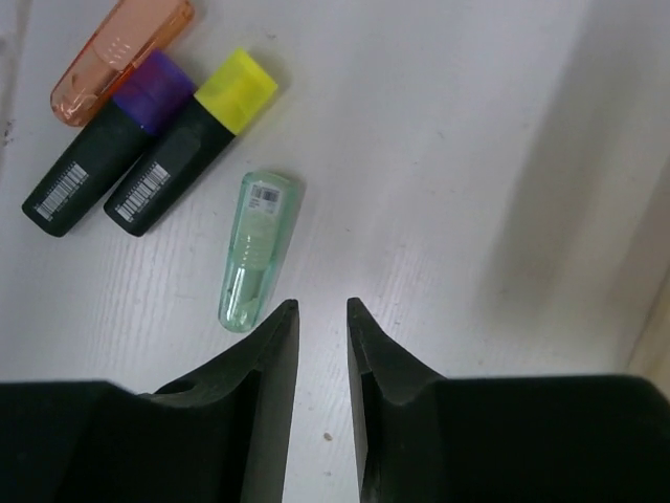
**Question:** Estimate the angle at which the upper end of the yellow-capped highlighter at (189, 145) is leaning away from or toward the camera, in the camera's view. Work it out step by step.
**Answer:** Ends: upper (258, 65); lower (119, 226)
Axis, lower to upper (right, down, forward): (0.69, -0.72, -0.10)
Result: Toward the camera by 9°

